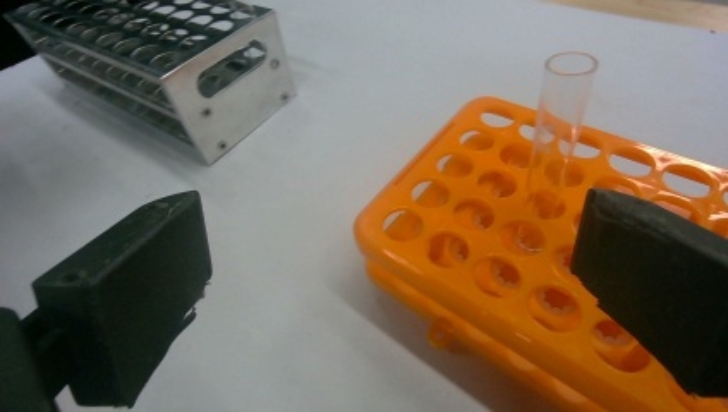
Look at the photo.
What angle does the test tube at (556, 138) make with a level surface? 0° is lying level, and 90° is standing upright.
80°
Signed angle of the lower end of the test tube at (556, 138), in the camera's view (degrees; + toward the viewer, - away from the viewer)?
-48
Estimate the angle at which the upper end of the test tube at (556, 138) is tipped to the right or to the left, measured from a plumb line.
7° left
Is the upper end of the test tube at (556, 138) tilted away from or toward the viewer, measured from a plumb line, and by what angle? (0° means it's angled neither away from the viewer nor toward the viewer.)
7° toward
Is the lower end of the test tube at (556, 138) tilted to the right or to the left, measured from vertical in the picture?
left
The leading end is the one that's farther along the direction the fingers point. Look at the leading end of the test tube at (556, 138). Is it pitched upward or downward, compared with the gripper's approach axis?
down
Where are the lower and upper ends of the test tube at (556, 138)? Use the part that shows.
(541, 218) and (572, 52)
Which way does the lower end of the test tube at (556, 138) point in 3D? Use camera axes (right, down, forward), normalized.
(0.27, 0.57, 0.78)
